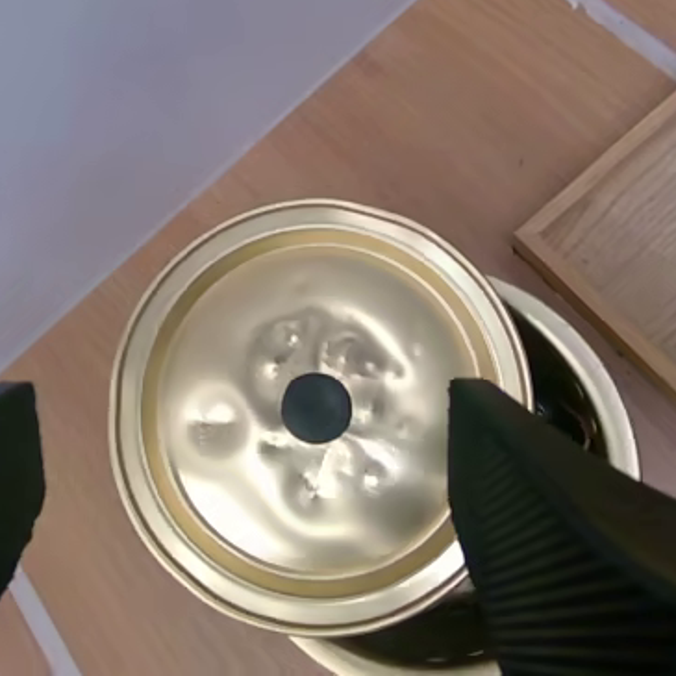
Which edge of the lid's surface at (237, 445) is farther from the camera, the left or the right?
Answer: The left edge
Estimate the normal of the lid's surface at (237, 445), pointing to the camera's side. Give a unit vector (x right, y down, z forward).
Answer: x=-0.07, y=-0.06, z=-1.00
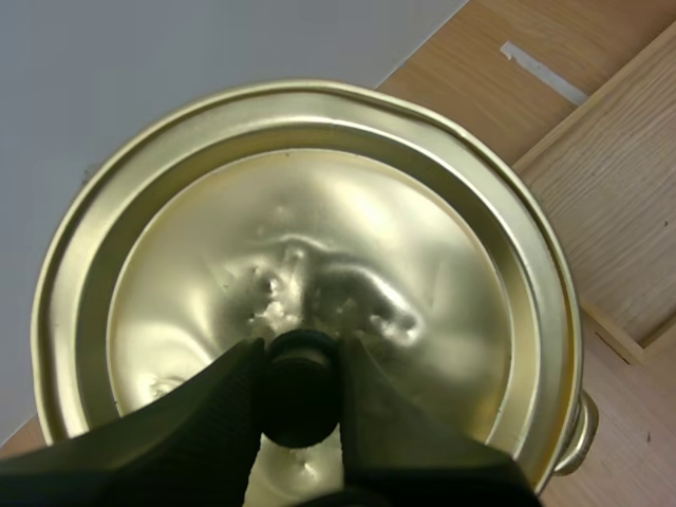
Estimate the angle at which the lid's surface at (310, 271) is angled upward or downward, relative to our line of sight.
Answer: 5° downward
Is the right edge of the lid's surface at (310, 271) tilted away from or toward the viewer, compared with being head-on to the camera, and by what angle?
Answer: 6° toward the viewer
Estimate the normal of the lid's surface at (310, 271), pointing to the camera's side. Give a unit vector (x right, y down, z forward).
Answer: x=-0.03, y=0.04, z=-1.00
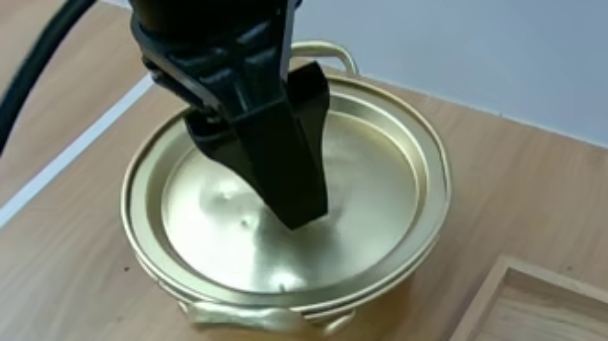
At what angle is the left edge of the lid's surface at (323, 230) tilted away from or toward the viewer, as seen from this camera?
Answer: 9° away from the viewer
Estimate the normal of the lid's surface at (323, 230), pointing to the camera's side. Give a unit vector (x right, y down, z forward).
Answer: x=-0.12, y=-0.77, z=-0.63
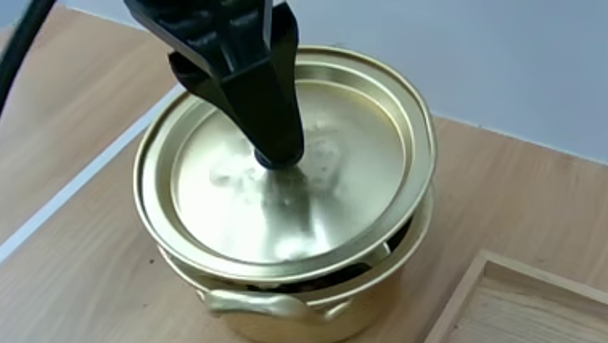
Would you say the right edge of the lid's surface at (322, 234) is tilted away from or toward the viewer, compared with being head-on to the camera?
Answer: Toward the viewer
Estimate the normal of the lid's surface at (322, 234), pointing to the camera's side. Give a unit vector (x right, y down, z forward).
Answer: x=-0.15, y=-0.66, z=-0.74
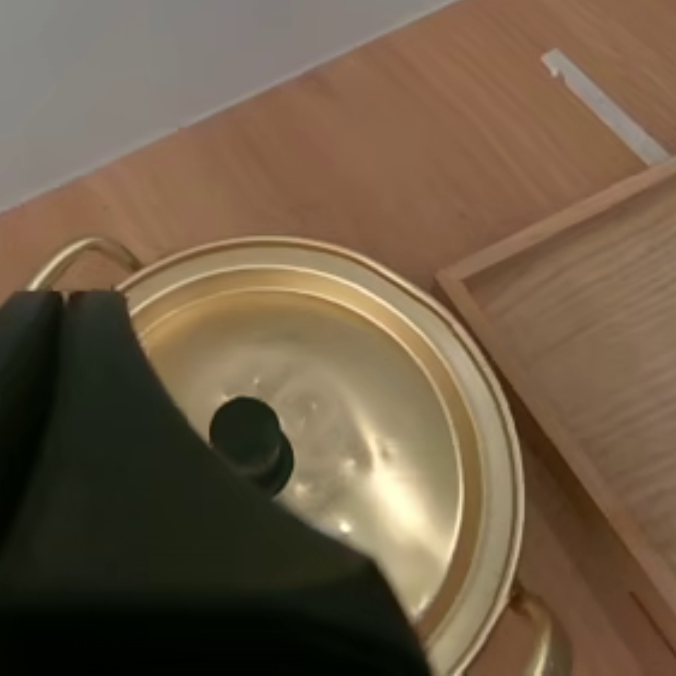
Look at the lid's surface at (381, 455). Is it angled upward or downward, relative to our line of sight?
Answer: Upward
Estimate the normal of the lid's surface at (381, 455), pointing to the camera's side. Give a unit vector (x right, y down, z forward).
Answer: x=0.06, y=-0.45, z=-0.89
